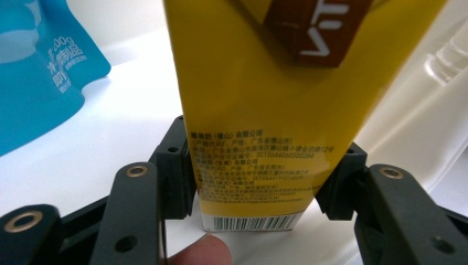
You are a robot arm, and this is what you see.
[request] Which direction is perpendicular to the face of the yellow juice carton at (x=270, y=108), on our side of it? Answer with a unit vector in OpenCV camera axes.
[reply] x=-0.01, y=0.73, z=-0.69
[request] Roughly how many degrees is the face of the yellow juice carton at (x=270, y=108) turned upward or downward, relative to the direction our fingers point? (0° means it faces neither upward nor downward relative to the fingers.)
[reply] down by 29 degrees
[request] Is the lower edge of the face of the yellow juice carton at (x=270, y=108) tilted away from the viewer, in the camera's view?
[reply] yes
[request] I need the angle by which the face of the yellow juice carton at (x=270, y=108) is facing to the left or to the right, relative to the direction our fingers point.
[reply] left by 1 degree
